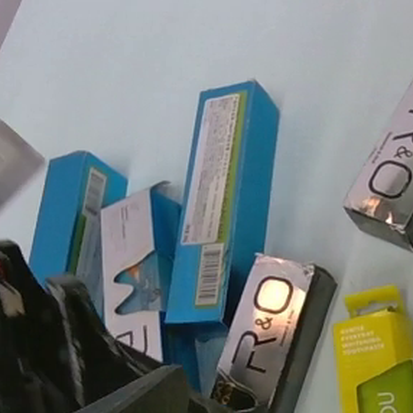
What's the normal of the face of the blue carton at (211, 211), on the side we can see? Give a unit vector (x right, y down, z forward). (-0.54, -0.42, -0.72)
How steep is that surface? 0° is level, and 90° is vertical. 2 deg
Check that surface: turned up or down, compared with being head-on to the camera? Up
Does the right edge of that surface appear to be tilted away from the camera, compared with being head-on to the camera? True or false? False
